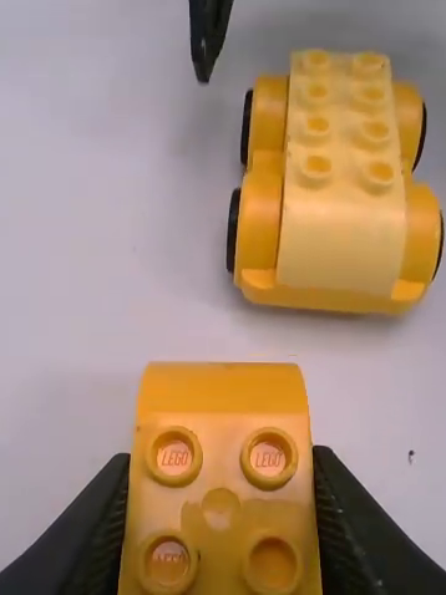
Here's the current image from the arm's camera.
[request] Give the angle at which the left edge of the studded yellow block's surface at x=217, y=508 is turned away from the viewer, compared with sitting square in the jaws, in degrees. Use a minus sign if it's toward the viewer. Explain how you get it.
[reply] Normal (right, down, forward): x=0.03, y=-0.46, z=-0.89
Line between the fingertips: x=1.00, y=-0.01, z=0.01
Result: -2
